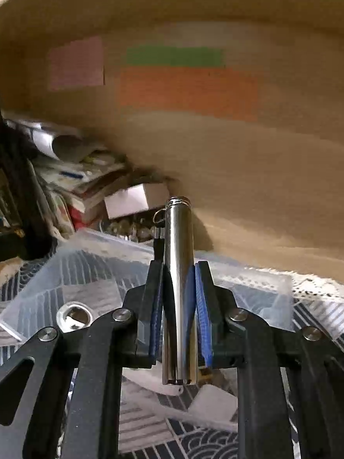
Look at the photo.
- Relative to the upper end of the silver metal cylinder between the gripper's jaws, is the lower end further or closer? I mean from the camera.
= closer
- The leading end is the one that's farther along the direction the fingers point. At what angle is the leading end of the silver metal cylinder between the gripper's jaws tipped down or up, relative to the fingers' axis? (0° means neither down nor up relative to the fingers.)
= up by 37°
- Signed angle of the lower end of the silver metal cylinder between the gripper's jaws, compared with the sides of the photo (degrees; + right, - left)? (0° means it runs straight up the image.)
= 1
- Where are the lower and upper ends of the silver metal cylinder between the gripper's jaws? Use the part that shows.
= x=180, y=384 and x=178, y=197
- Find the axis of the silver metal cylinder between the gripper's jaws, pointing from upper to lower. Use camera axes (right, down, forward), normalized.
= [-0.01, 0.83, -0.55]
